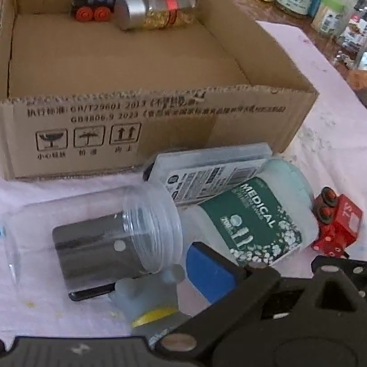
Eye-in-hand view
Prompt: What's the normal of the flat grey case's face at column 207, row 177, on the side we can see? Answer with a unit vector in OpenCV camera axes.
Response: x=0.35, y=0.80, z=-0.48

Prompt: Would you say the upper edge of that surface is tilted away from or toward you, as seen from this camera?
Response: toward me

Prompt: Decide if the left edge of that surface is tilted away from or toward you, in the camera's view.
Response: toward me

